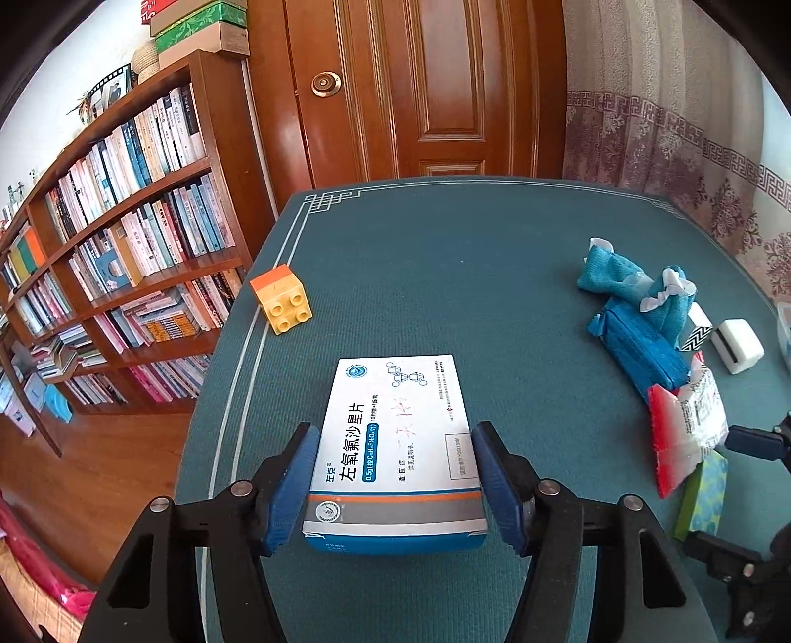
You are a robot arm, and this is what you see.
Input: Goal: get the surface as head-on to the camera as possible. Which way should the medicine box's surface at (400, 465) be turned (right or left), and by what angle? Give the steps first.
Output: Normal (right, down, forward): [-0.05, -0.86, -0.51]
Result: turn it right by 3°
